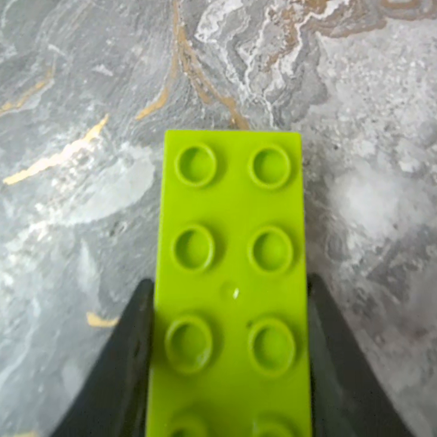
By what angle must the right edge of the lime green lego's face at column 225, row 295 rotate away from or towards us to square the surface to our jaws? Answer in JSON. {"turn": "none", "degrees": 0}
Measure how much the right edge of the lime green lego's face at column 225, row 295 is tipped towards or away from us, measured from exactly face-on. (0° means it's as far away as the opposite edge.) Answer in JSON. {"direction": "towards", "degrees": 1}
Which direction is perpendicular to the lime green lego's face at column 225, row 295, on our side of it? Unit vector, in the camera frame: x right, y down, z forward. (-0.03, -0.09, -1.00)
